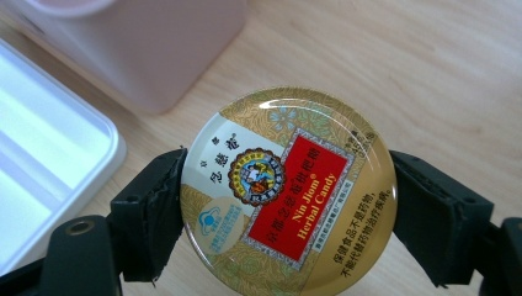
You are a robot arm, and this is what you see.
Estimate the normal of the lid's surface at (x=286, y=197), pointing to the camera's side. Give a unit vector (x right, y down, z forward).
x=0.00, y=-0.04, z=-1.00
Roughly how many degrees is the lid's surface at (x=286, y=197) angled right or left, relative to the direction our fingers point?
left by 1°
